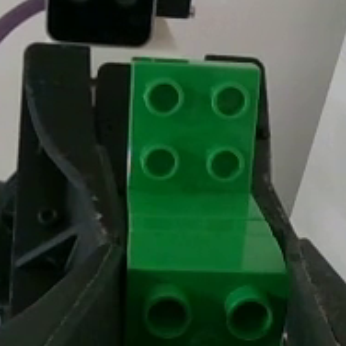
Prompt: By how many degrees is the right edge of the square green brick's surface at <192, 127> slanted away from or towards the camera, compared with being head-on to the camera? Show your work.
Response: Normal (right, down, forward): x=0.01, y=0.01, z=-1.00
Result: 2 degrees away

